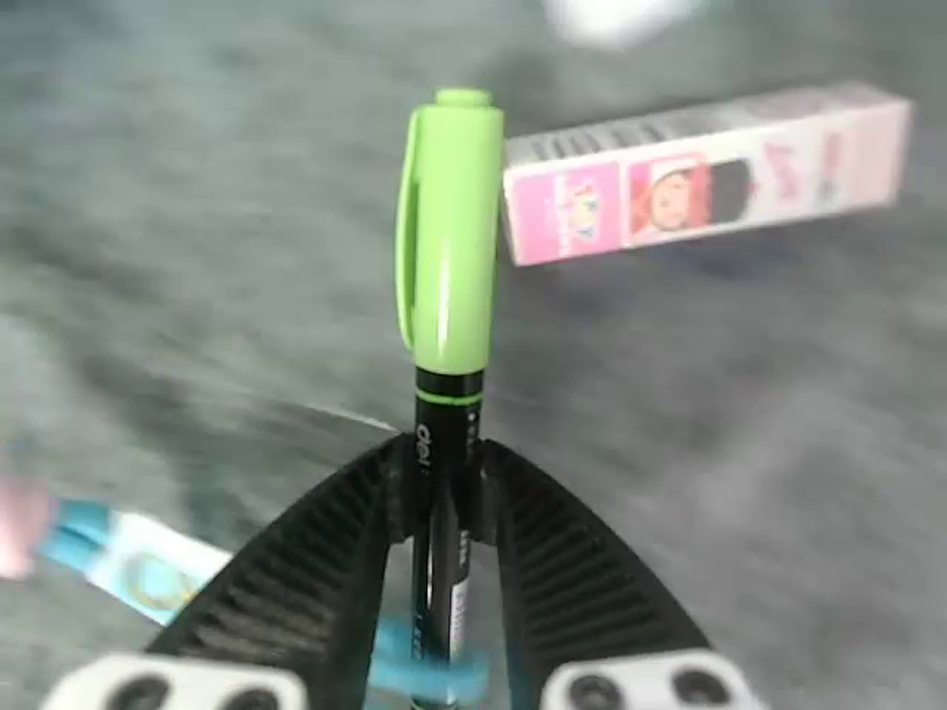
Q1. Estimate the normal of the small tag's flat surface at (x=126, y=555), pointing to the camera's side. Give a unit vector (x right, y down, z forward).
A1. x=0.00, y=0.31, z=-0.95

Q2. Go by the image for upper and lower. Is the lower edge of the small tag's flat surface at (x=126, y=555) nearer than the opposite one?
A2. nope

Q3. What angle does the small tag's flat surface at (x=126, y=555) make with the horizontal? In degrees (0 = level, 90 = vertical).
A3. 3 deg

